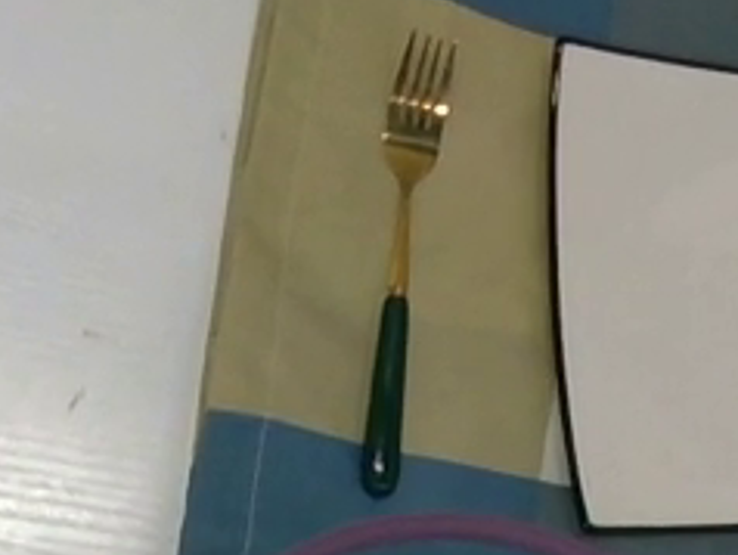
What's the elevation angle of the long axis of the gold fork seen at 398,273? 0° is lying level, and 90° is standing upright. 1°.
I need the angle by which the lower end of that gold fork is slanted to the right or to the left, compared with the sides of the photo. Left by 6°.
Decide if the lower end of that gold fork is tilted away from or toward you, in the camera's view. Toward.
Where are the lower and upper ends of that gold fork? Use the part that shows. 375,495 and 423,33
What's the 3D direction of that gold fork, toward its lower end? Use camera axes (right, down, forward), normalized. x=-0.12, y=0.95, z=-0.28
